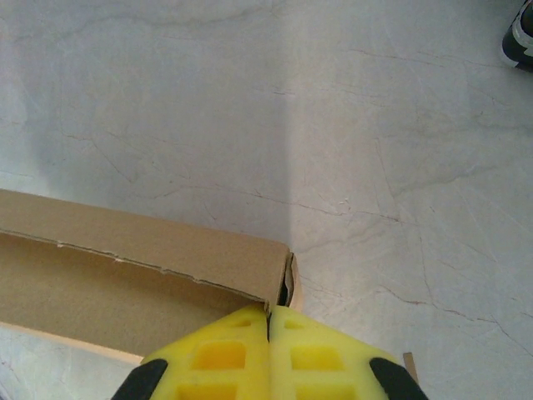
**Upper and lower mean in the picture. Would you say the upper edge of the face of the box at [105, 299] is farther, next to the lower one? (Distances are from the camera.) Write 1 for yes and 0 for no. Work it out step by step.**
Normal (right, down, forward): x=-0.03, y=-0.53, z=-0.84
Result: 1

